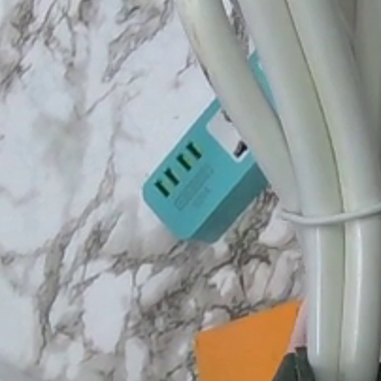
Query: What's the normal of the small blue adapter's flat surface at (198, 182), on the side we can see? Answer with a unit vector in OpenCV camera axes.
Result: x=-0.54, y=-0.12, z=-0.83
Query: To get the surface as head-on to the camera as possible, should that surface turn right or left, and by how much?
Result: Turn it 33 degrees right.
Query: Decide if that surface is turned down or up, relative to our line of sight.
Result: Up.
